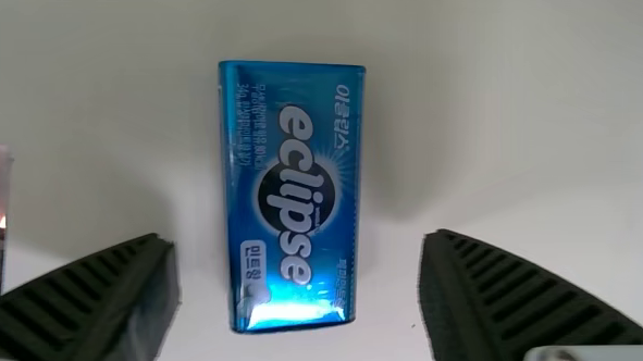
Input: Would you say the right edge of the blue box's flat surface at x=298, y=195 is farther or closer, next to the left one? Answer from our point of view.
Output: Farther.
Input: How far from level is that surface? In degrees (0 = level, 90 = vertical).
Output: 2 degrees.
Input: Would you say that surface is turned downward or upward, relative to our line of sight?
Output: Down.
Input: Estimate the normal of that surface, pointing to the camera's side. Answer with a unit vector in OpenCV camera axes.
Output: (0.20, 0.20, -0.96)
